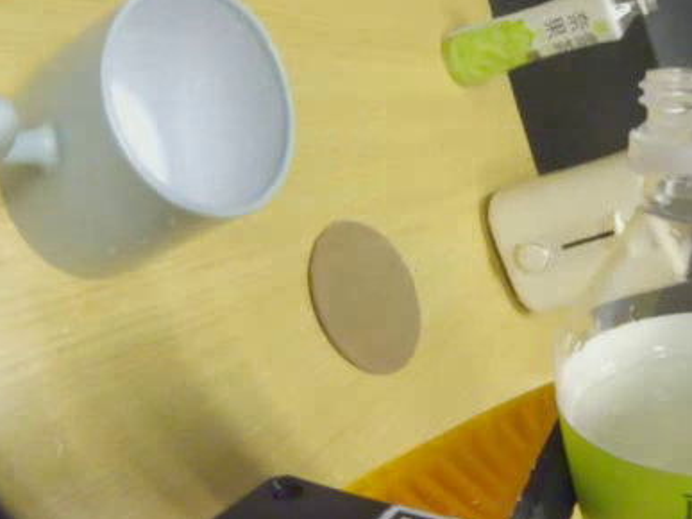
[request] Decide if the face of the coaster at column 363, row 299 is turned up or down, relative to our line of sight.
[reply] up
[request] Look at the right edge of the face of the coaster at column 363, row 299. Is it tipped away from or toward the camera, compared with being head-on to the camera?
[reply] away
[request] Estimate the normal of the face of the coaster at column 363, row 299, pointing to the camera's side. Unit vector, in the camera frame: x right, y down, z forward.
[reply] (0.76, -0.23, -0.61)
